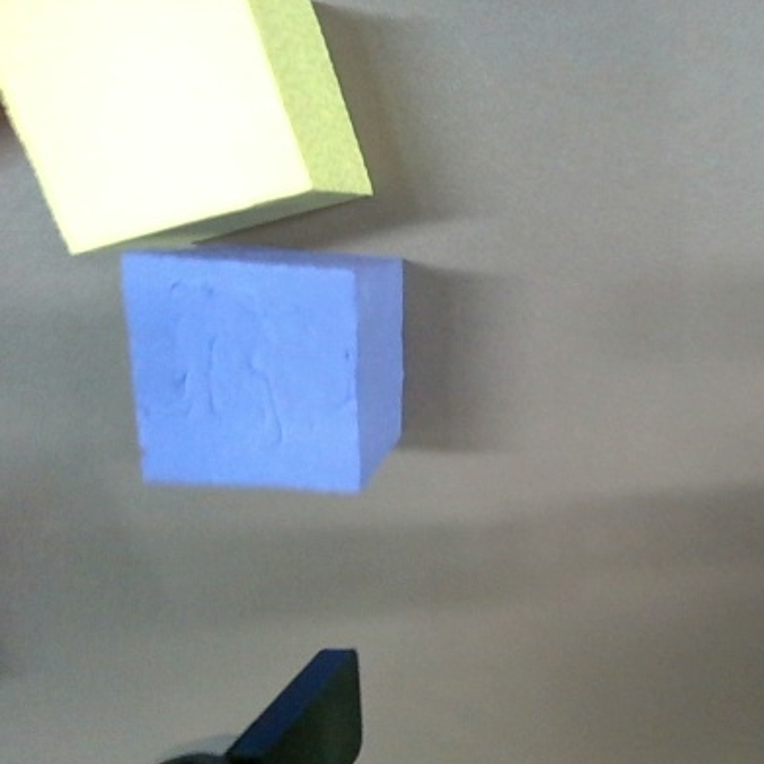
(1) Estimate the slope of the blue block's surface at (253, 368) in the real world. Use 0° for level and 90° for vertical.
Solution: 0 degrees
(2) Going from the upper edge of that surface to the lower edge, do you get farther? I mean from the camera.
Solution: yes
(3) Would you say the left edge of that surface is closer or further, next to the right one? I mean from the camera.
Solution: further
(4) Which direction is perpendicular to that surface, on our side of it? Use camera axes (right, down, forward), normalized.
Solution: x=-0.24, y=0.21, z=-0.95
